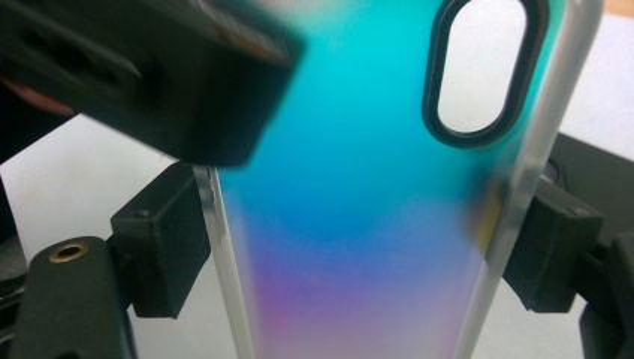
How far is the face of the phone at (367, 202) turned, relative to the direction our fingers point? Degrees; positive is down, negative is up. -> 10
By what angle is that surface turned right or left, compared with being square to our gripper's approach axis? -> 0 degrees.
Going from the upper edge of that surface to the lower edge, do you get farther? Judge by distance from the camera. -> Yes.
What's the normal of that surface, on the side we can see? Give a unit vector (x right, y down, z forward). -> (0.01, 0.48, -0.88)
